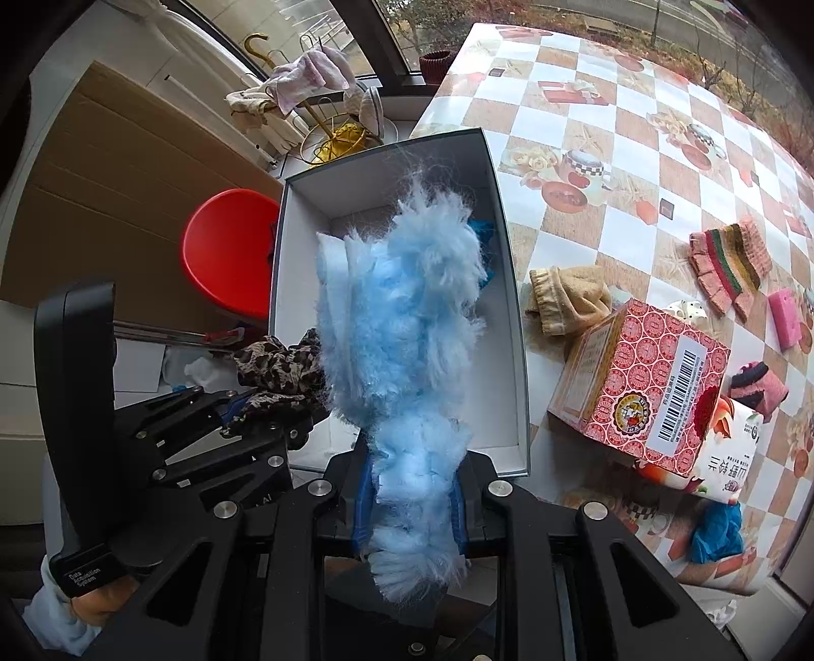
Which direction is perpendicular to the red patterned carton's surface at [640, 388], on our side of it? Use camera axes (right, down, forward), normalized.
[-0.35, -0.18, -0.92]
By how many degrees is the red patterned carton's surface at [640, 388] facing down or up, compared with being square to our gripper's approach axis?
Up by 23 degrees.
